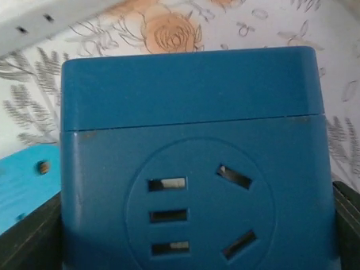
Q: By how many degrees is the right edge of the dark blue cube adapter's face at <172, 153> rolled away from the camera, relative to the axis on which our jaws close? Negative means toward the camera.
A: 6
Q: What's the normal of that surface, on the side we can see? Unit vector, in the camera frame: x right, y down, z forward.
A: [0.00, 0.03, -1.00]
